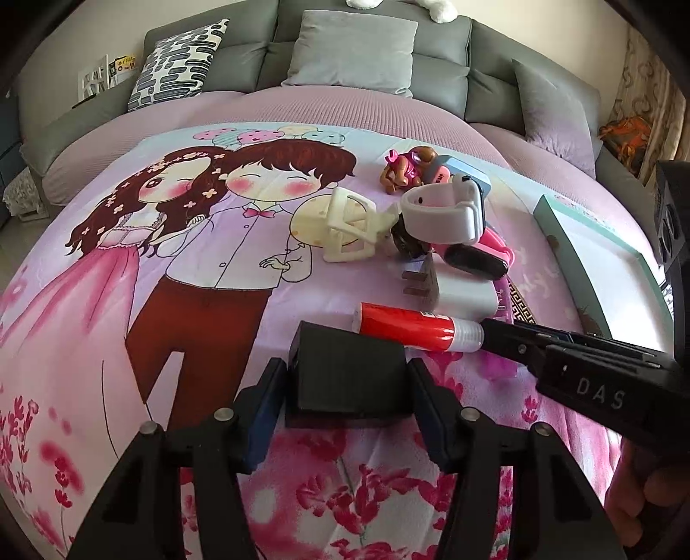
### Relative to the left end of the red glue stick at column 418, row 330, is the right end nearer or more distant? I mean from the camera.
more distant

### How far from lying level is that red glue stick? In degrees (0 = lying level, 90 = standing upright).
6°

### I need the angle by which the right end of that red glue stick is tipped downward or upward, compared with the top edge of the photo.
downward by 11°

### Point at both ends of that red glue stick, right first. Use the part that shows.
column 482, row 342 and column 353, row 317

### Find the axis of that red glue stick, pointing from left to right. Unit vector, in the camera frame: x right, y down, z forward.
x=0.97, y=0.22, z=0.11

